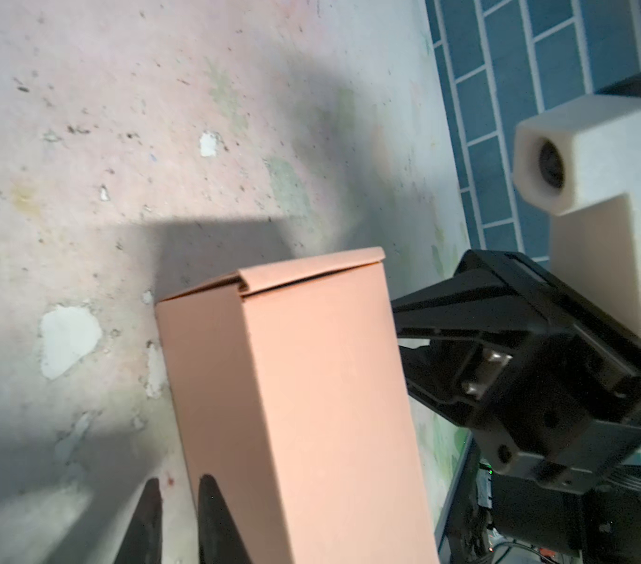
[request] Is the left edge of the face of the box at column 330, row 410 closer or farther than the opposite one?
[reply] Closer
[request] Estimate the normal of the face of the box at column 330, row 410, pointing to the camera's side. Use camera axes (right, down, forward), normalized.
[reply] [0.87, -0.14, -0.48]
